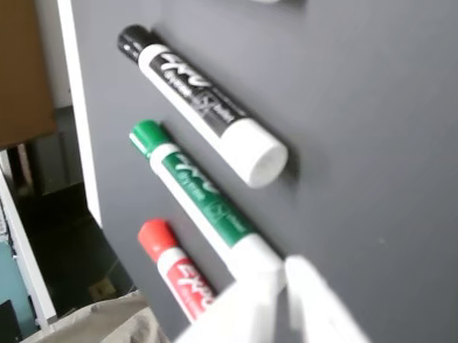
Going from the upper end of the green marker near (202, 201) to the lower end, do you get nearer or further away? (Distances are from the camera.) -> Nearer.
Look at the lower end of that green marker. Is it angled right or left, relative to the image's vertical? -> Right.
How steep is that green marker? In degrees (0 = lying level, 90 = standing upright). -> 2 degrees.
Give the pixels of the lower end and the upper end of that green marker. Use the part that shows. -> (272, 285) and (137, 124)
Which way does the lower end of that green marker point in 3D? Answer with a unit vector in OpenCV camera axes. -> [0.59, 0.59, -0.55]
